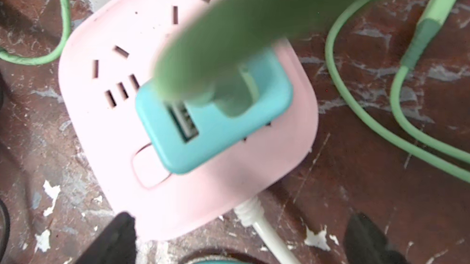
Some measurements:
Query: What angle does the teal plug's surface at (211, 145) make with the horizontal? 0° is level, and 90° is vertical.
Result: 2°.
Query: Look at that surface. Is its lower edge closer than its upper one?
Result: No.
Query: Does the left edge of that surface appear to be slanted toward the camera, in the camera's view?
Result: No.
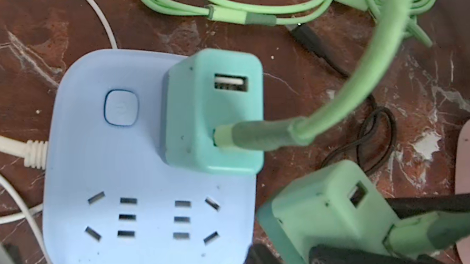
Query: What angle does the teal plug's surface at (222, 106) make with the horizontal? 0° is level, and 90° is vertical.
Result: 3°.
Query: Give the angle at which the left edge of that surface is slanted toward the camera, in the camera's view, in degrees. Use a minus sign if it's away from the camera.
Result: 24
